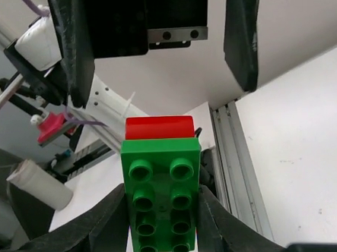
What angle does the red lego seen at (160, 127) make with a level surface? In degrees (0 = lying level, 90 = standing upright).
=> 34 deg
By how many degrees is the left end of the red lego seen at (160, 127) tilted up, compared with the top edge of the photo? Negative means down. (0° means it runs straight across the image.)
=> -4
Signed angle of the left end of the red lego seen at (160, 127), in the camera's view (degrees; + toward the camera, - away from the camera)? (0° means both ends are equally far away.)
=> 1
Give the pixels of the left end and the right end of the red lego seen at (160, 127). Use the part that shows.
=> (124, 129) and (194, 125)
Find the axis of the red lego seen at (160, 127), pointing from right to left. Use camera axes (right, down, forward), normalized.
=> [-1.00, 0.06, -0.05]
